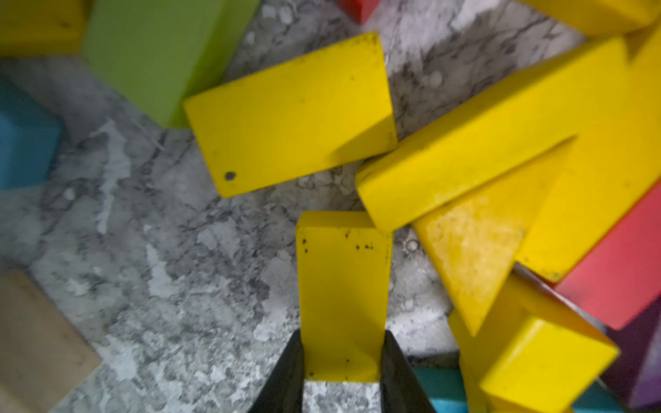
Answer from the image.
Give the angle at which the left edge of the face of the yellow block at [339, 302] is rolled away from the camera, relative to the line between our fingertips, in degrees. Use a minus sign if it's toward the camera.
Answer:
1
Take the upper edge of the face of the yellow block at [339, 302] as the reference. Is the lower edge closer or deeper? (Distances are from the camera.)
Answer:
deeper
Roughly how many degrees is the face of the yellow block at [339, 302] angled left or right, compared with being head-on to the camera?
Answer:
0 deg
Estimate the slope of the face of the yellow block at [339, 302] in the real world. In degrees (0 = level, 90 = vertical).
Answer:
3 deg
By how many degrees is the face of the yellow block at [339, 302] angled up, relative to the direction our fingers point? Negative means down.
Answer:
8
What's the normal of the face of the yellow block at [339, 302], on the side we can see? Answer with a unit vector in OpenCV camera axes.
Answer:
x=-0.04, y=0.30, z=-0.95
